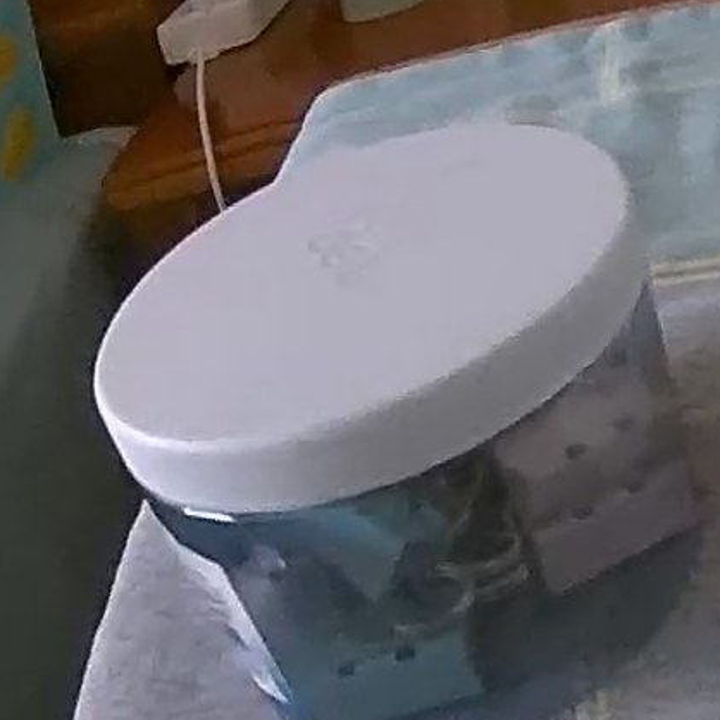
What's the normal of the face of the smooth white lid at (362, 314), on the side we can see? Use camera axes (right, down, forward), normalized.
x=-0.33, y=-0.80, z=-0.50
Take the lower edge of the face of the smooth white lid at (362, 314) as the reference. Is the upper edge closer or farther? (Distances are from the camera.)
Farther.
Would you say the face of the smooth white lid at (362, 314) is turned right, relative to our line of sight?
No.
